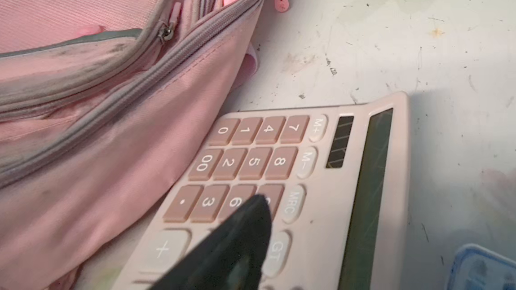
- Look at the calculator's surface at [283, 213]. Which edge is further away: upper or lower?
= The upper edge
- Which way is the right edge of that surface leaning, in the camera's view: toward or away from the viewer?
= Toward the viewer
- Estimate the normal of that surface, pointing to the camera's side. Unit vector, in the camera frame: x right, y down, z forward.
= [-0.48, -0.54, -0.68]
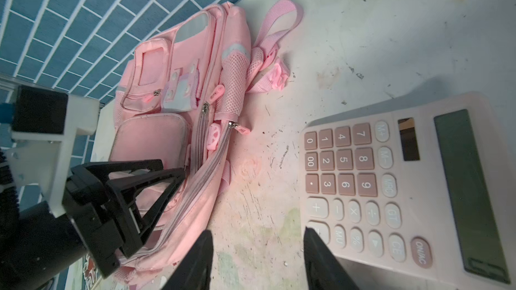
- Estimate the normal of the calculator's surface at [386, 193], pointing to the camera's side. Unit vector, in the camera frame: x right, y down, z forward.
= [-0.65, -0.17, -0.74]
